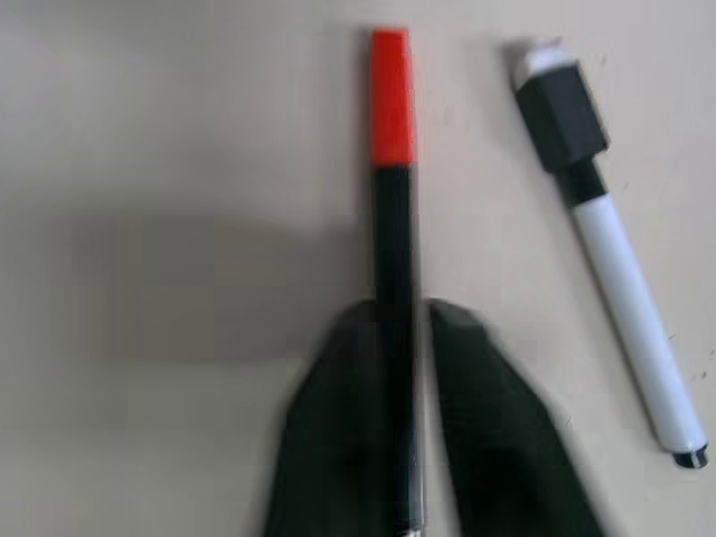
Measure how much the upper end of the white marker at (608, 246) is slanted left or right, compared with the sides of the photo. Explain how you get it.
Ends: upper (531, 48); lower (692, 468)
Result: left by 21 deg
